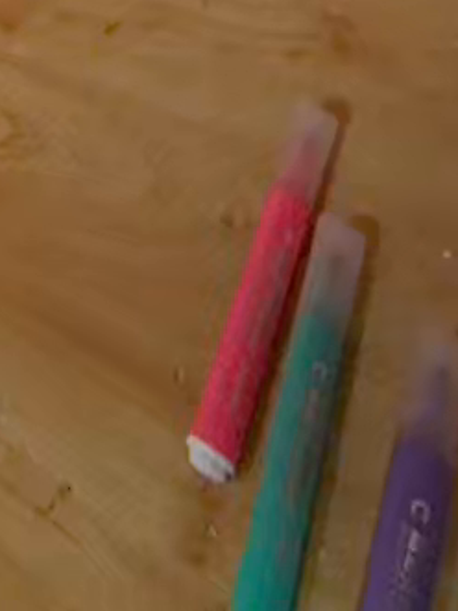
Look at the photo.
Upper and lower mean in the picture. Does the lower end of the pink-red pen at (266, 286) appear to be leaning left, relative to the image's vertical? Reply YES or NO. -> YES
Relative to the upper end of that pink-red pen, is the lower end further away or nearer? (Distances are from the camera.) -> nearer
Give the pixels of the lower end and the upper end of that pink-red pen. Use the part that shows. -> (206, 479) and (323, 105)
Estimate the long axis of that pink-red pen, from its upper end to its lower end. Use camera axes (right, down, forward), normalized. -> (-0.39, 0.84, -0.38)
